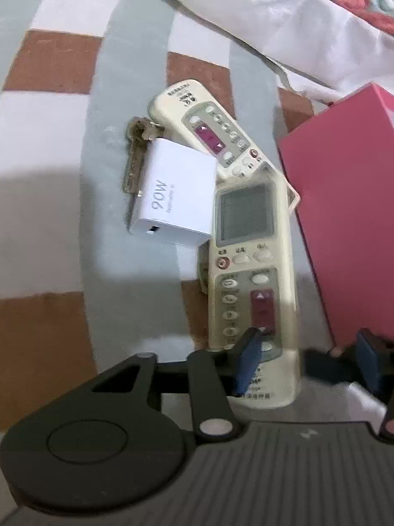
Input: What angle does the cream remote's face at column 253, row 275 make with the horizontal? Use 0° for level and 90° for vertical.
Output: 65 degrees
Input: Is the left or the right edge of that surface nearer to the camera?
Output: The right edge
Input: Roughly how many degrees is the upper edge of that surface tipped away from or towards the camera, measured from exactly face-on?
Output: Away from the camera by 21 degrees
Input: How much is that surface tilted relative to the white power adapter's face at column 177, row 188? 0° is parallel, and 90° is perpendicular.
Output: 64 degrees
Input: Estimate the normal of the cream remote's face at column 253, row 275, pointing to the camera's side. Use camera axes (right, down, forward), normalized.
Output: (-0.62, -0.34, -0.71)
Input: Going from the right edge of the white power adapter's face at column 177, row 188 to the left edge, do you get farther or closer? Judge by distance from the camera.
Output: Closer
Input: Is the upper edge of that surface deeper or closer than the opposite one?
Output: Deeper
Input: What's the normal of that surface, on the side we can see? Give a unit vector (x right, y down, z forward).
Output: (0.42, -0.22, -0.88)
